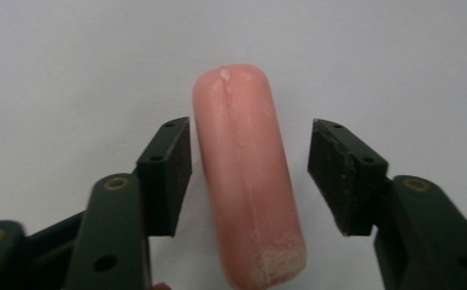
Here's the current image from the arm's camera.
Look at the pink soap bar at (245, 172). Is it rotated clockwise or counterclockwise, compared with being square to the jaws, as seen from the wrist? CCW
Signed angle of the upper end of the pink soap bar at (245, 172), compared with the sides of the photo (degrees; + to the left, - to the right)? 13
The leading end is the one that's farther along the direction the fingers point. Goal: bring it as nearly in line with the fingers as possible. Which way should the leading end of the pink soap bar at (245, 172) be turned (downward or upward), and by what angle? Turn it down by 63 degrees
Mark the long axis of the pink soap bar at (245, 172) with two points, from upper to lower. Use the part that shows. (221, 67) and (272, 286)
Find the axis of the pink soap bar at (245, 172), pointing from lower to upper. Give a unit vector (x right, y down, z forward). [-0.22, -0.96, 0.16]
